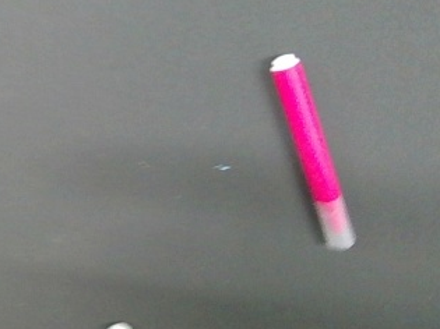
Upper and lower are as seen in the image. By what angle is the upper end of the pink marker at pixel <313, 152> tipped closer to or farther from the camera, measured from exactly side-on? closer to the camera by 22 degrees
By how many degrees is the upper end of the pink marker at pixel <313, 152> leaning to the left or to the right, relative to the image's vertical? to the left by 18 degrees
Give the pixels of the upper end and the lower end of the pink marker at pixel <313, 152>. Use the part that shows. <280, 55> and <345, 250>
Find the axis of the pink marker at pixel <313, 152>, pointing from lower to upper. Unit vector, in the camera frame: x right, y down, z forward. x=-0.34, y=-0.88, z=-0.33
